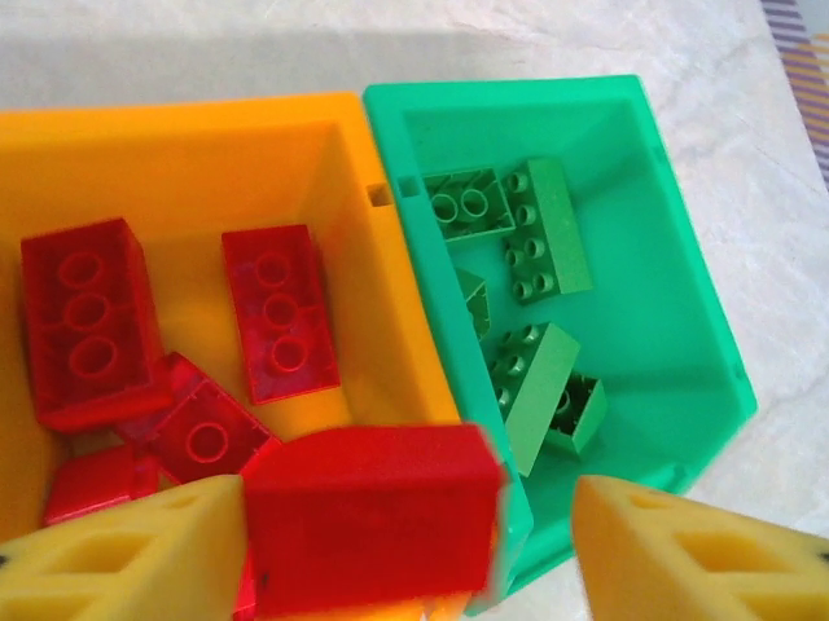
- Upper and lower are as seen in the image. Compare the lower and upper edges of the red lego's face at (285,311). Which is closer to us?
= The lower edge.
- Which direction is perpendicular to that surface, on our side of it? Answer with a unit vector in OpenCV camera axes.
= x=0.31, y=-0.22, z=-0.93
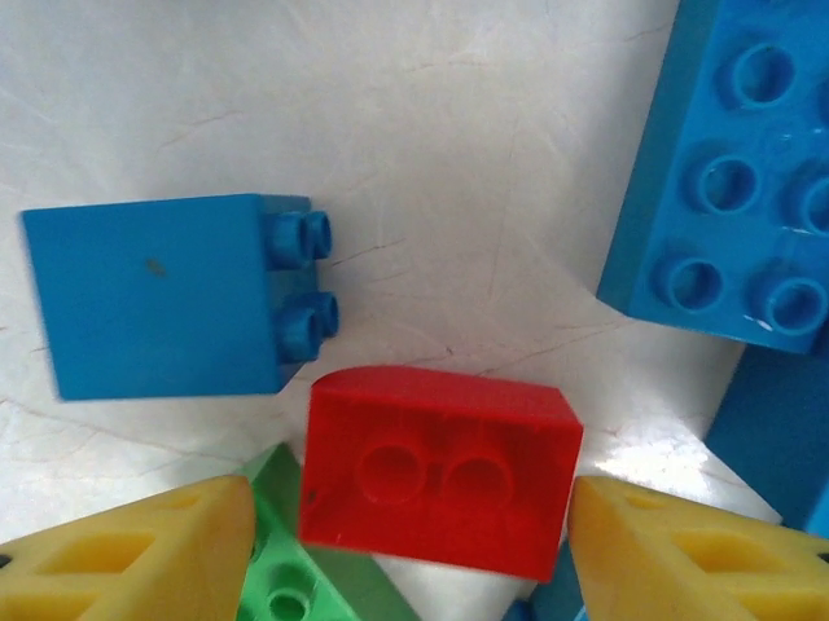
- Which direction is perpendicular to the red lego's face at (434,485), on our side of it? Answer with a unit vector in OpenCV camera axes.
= x=-0.07, y=0.08, z=-0.99
